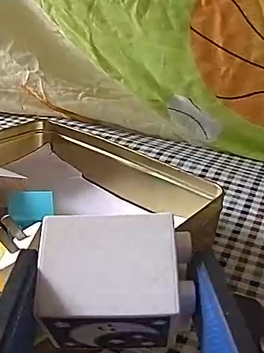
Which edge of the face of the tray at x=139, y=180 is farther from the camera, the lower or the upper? lower
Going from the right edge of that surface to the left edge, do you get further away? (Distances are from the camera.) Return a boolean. true
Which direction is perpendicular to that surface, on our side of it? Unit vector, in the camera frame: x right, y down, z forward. [-0.63, 0.27, -0.73]
